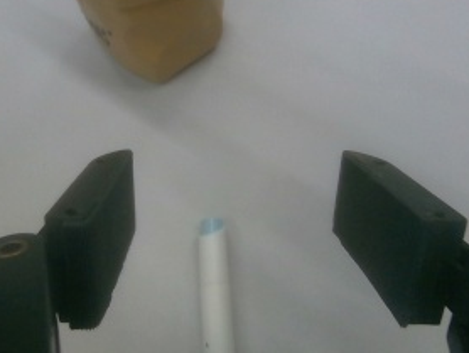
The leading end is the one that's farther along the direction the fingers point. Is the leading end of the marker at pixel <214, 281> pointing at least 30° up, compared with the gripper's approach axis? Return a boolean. True
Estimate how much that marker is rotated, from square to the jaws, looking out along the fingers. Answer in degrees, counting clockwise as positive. -4
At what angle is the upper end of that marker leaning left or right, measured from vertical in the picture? Left by 3°
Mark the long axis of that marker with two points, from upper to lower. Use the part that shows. <210, 218> and <218, 352>
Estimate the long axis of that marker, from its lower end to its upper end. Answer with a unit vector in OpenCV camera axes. [-0.08, -0.93, 0.35]
